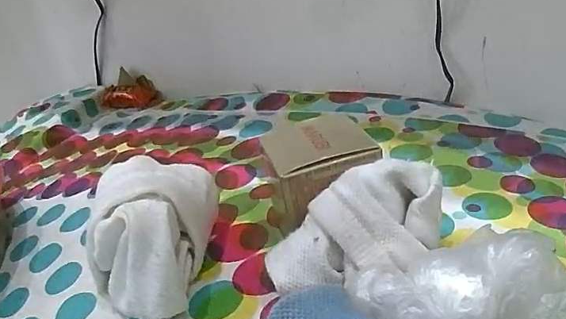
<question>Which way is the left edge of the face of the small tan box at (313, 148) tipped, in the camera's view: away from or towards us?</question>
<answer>Away</answer>
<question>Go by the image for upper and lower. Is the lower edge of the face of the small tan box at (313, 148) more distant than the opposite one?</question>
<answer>No</answer>
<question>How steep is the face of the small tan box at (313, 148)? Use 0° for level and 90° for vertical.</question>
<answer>2 degrees</answer>
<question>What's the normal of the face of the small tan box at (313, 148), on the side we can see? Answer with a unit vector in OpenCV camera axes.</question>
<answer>(-0.22, -0.86, -0.46)</answer>
